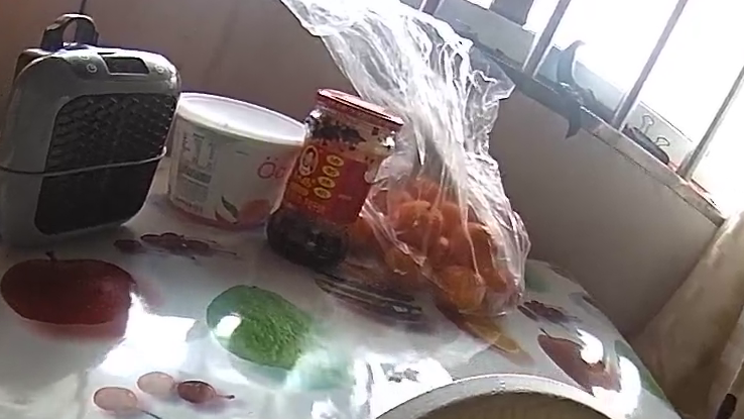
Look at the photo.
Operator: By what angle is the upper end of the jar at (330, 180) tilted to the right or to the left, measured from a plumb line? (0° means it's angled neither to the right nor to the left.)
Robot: 1 degree left
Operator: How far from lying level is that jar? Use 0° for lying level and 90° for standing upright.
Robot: 89 degrees
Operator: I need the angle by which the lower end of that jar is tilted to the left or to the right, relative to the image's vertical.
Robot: 21 degrees left
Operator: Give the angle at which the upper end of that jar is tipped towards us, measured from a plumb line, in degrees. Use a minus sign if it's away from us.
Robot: -1
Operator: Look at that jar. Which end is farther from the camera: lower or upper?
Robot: lower
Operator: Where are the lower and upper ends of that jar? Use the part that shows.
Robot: (299, 262) and (362, 99)
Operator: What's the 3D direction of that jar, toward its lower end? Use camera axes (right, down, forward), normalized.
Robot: x=-0.38, y=0.89, z=0.27
